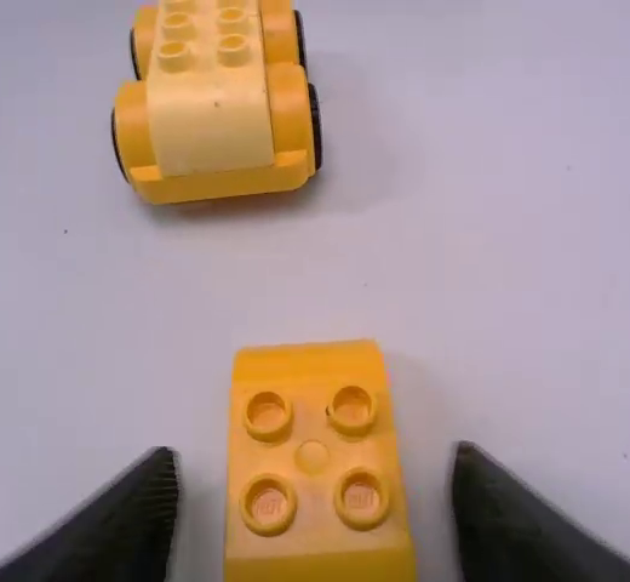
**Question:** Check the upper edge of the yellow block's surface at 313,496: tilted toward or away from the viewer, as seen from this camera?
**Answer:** Away

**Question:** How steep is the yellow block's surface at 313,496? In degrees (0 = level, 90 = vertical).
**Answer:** 3 degrees

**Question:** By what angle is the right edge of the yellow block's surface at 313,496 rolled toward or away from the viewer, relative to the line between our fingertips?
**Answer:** Toward by 2 degrees

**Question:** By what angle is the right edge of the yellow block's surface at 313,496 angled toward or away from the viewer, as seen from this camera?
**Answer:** Toward by 2 degrees

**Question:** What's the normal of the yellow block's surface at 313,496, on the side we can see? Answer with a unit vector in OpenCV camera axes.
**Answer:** x=-0.04, y=-0.53, z=-0.85

